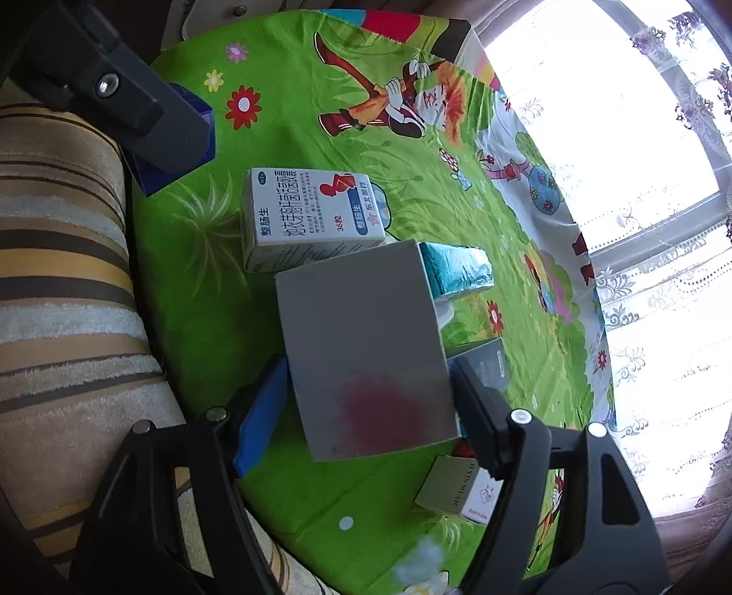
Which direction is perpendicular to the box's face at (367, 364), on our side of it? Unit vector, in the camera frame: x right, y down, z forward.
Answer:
x=-0.11, y=-0.13, z=-0.99
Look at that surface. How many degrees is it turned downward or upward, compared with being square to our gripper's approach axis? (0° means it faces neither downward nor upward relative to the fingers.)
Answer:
Up by 25°.
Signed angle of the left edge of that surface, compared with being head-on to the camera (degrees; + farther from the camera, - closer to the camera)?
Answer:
6
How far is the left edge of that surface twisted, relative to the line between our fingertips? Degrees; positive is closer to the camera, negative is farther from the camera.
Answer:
-6
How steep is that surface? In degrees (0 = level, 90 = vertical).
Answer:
41°.
